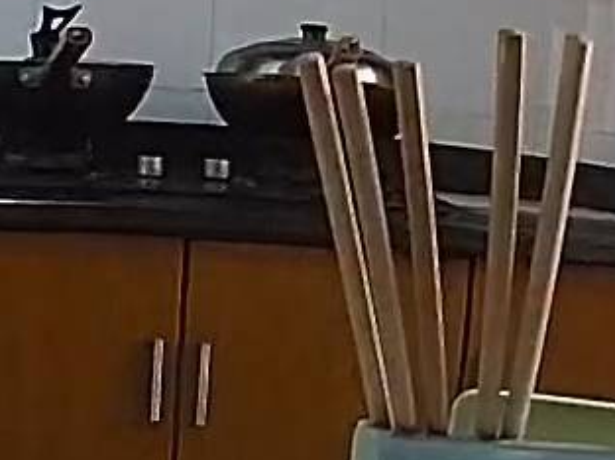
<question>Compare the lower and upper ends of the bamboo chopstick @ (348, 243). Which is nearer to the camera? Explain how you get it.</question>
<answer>Ends: upper (308, 62); lower (382, 426)
Axis, lower to upper (right, down, forward): (-0.18, -0.85, -0.50)
Result: upper</answer>
